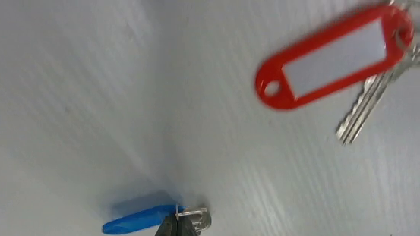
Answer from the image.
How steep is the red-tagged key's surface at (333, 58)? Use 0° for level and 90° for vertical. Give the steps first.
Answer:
Normal (right, down, forward): x=-0.07, y=0.55, z=-0.83
Up: x=-0.03, y=0.52, z=-0.85
Result: 3°.
